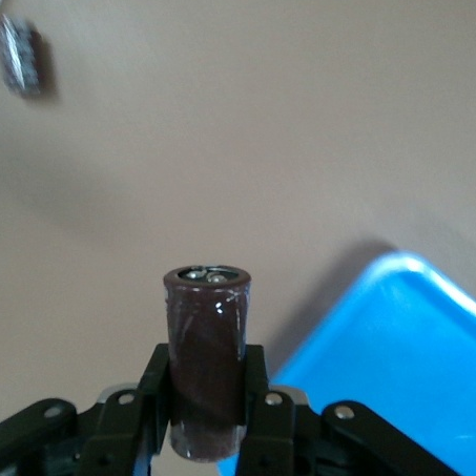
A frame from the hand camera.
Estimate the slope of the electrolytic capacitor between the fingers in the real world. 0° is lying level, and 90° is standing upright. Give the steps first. Ends: upper (201,266); lower (212,461)
Axis, lower to upper (right, down, forward): [-0.04, -0.99, -0.13]
Up: [0.04, 0.17, -0.98]
Result: 2°
